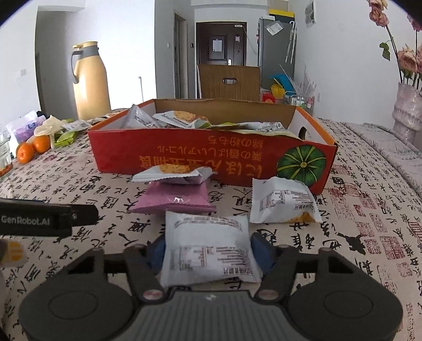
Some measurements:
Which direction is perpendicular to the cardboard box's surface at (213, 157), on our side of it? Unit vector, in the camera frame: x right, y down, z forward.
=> x=-0.19, y=0.55, z=-0.82
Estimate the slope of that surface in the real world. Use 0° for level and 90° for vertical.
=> 86 deg
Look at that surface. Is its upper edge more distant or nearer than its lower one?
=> Nearer
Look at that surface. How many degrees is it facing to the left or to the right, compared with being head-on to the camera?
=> 12 deg left
